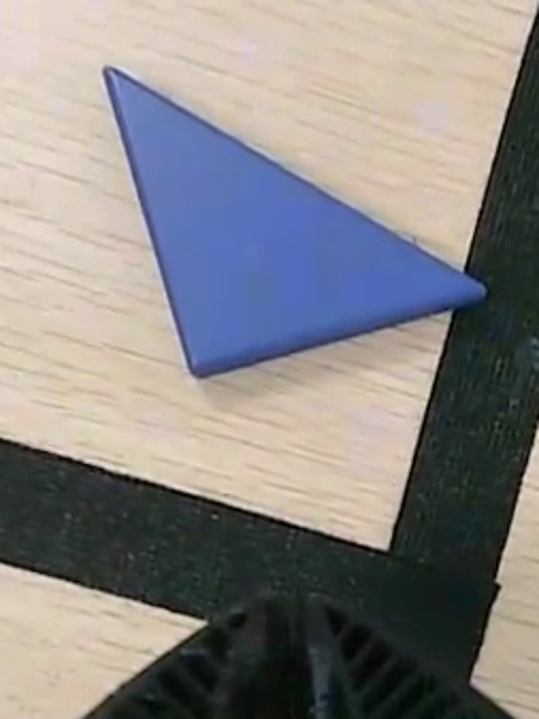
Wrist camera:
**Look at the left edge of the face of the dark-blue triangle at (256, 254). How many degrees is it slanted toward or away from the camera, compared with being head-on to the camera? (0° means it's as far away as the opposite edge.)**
2 degrees away from the camera

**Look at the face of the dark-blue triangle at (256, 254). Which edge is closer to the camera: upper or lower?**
the lower edge

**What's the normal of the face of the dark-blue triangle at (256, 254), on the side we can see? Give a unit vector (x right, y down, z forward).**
[-0.02, -0.12, -0.99]

